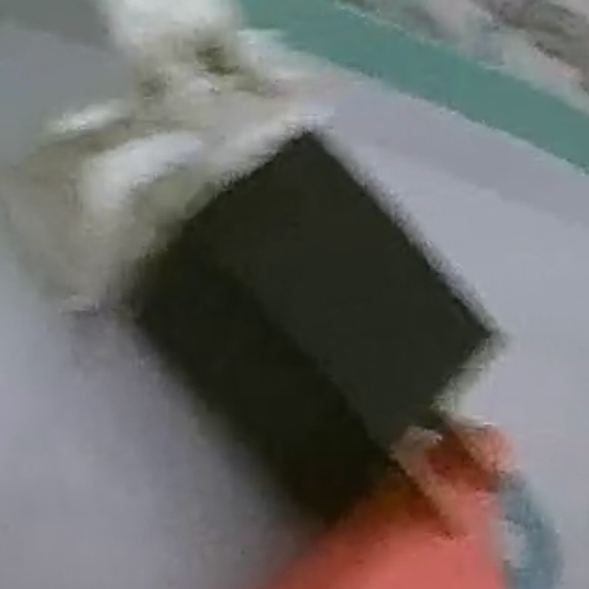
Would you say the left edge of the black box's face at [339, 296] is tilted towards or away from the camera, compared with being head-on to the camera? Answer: towards
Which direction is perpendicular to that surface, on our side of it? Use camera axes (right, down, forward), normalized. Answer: (0.38, -0.48, -0.79)
